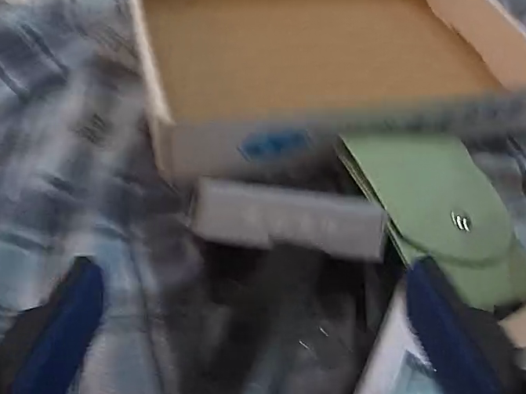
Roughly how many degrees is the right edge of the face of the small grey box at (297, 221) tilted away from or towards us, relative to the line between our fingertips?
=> Away from us by 3°.
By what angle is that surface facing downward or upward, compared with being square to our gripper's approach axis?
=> Upward by 31°.
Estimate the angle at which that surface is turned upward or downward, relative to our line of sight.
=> Upward by 5°.
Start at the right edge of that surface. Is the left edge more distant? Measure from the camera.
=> No.
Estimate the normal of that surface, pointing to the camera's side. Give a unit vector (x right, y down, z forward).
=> [0.08, -0.14, -0.99]
